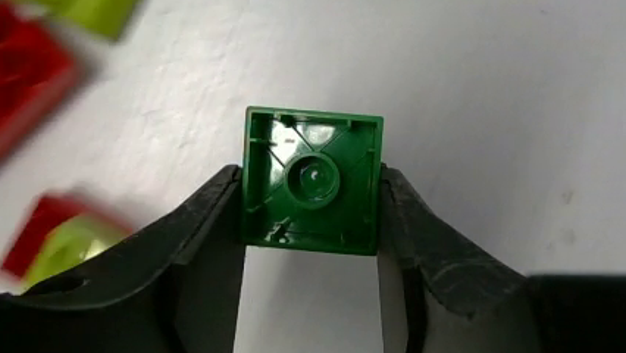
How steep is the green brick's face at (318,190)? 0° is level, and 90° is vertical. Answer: 5°
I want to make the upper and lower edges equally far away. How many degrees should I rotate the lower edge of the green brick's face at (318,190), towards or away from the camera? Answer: turn it towards the camera by 5°
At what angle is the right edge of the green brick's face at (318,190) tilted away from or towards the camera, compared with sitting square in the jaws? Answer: towards by 1°
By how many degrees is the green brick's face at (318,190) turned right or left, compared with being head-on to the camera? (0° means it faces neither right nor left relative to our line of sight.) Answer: left by 3°
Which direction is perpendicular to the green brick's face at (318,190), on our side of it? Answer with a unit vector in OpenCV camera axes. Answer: x=-0.06, y=0.06, z=-1.00
